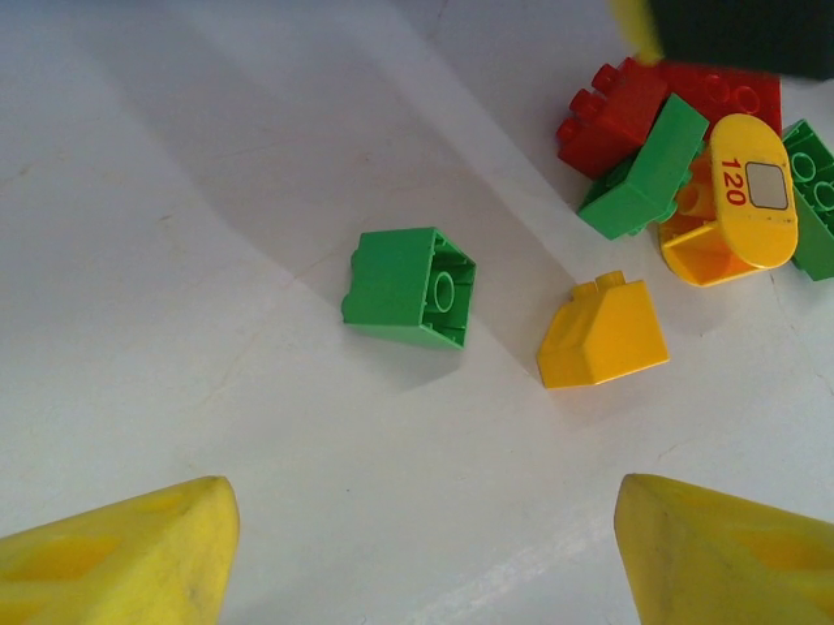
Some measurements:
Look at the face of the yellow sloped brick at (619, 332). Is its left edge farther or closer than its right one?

Closer.

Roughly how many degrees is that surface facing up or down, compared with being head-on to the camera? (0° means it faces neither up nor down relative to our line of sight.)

Up by 13 deg.

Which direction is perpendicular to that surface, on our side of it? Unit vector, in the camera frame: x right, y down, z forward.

[0.23, -0.22, -0.95]

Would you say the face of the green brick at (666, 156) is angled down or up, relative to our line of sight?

Up.

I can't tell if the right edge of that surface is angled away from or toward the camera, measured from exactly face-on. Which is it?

Away from the camera.

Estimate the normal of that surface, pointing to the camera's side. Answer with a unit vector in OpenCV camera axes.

[0.24, -0.18, -0.95]

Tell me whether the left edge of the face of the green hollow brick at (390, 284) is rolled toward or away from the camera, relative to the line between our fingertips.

Away from the camera.

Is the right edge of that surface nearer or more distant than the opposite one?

Nearer.

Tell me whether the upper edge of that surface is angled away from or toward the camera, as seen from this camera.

Away from the camera.

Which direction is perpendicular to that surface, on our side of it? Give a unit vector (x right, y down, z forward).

[-0.53, -0.27, -0.81]

